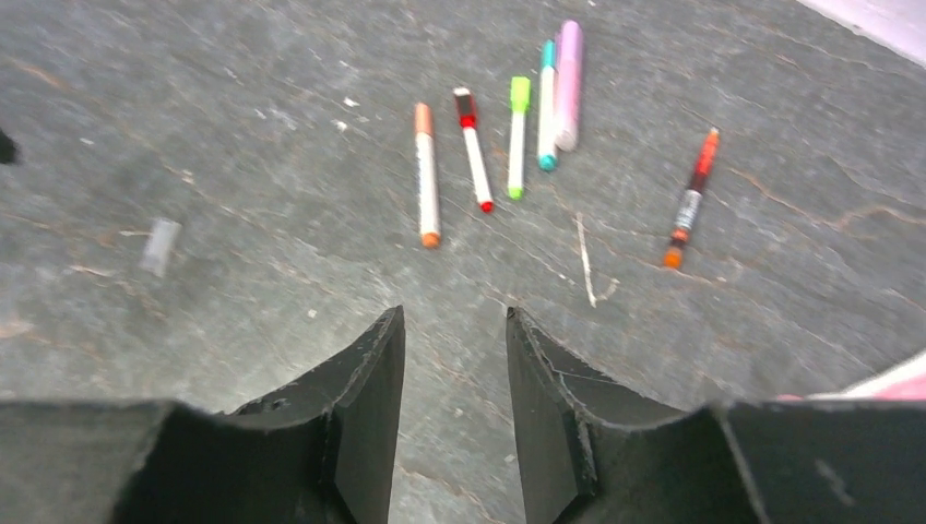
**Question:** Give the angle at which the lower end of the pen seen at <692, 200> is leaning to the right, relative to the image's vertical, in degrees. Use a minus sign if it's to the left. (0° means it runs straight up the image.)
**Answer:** -19

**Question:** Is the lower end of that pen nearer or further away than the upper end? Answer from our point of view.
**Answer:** Nearer.

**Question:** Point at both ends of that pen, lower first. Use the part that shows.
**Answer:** <669, 267> and <716, 128>

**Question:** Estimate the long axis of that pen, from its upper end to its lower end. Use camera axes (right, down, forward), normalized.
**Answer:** [-0.43, 0.84, -0.34]

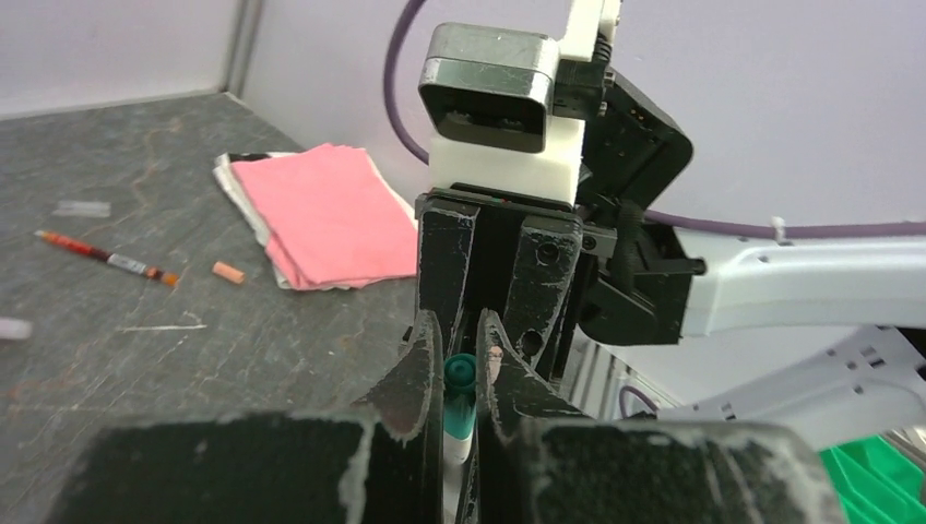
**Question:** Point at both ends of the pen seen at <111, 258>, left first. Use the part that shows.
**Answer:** <35, 232> and <176, 281>

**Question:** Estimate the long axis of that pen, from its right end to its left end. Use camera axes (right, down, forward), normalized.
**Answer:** [-0.89, -0.38, -0.27]

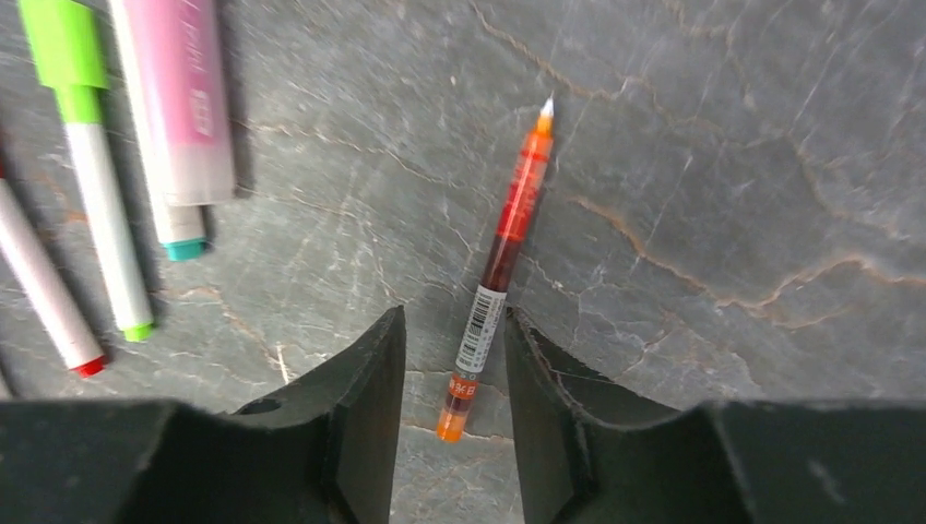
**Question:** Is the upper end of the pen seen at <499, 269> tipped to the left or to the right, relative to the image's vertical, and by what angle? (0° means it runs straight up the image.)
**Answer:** 17 degrees right.

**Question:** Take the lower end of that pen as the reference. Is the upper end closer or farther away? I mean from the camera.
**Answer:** Closer.

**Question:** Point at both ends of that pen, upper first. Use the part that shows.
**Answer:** <553, 95> and <445, 440>

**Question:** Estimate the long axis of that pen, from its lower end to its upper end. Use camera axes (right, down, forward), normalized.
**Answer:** [0.28, -0.94, -0.22]

